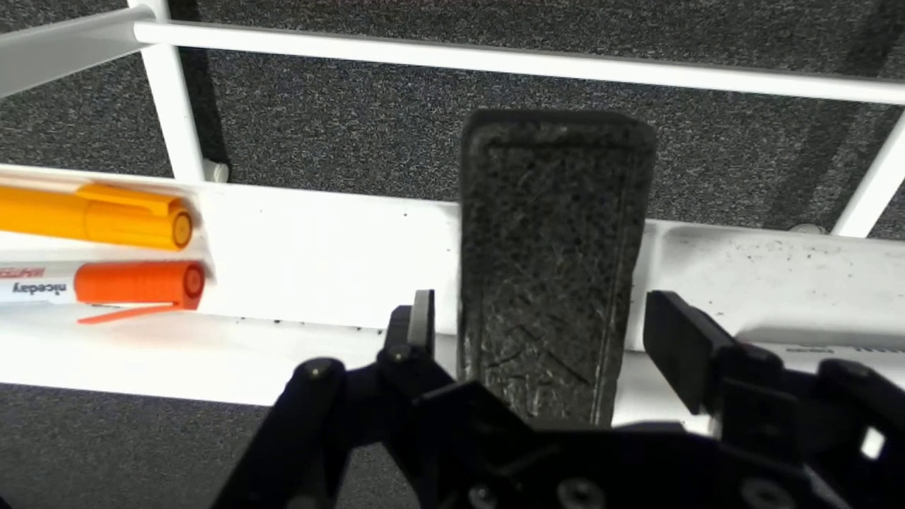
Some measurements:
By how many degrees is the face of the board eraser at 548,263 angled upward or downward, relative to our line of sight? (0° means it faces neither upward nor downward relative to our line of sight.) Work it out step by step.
Normal (right, down, forward): [-0.02, 0.32, -0.95]
Result: Down by 20 degrees.
